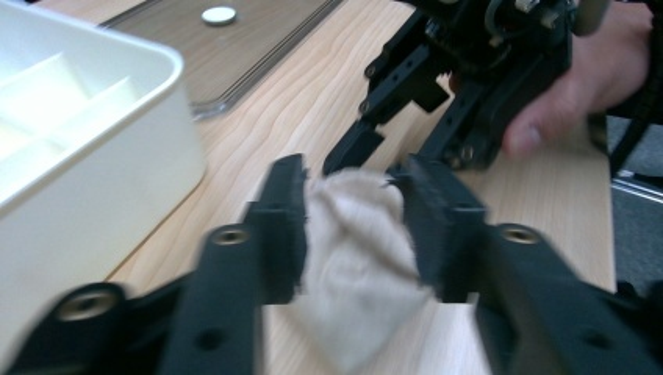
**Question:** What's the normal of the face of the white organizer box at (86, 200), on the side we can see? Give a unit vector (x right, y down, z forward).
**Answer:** x=0.89, y=0.41, z=-0.20

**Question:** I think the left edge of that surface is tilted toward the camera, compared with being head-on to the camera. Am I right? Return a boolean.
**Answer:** True

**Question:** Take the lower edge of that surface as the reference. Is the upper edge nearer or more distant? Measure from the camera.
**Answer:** Nearer.

